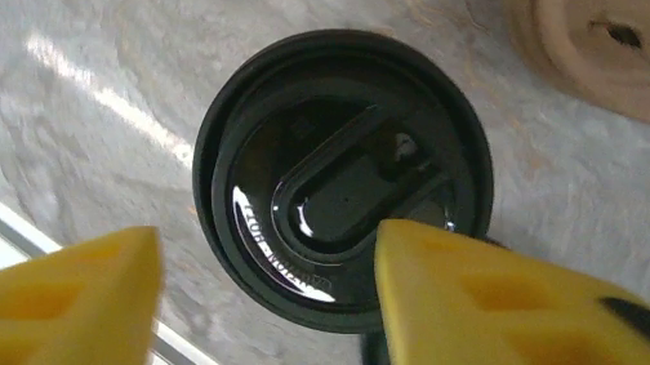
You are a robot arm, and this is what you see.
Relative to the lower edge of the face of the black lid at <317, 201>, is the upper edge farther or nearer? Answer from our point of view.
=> nearer
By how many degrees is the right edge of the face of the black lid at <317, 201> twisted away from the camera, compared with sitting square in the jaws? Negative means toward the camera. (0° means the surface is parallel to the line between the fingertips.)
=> -9
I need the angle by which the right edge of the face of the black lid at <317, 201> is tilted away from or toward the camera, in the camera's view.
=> 4° toward
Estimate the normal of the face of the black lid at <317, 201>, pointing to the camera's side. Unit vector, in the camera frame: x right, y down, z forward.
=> (-0.05, 0.33, -0.94)
